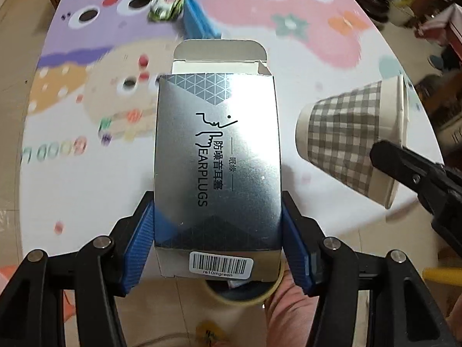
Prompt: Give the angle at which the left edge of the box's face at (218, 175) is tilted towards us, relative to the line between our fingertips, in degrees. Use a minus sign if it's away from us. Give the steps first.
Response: Normal (right, down, forward): x=0.04, y=-0.03, z=-1.00
Line between the fingertips: x=1.00, y=0.00, z=0.09
Result: -3

